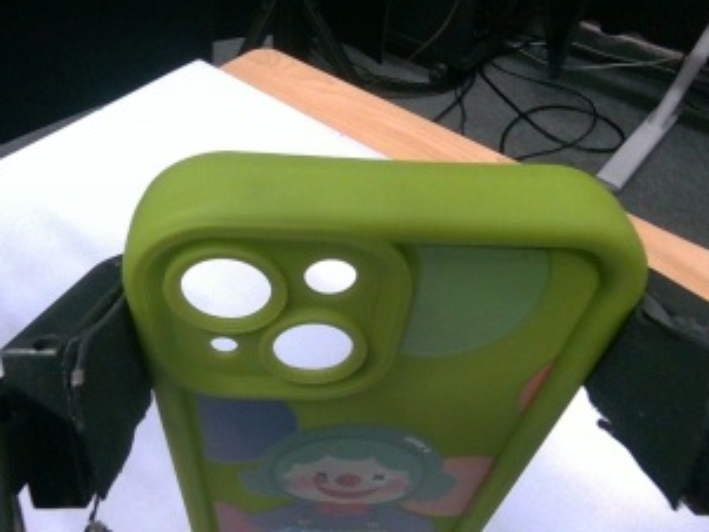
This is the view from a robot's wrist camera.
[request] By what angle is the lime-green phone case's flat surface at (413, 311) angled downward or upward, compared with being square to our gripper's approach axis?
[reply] down by 19 degrees
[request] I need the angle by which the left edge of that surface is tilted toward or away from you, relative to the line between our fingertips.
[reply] 0 degrees
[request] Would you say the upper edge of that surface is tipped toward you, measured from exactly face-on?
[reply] yes
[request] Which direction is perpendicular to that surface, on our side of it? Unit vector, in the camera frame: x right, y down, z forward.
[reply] [0.06, 0.63, -0.77]
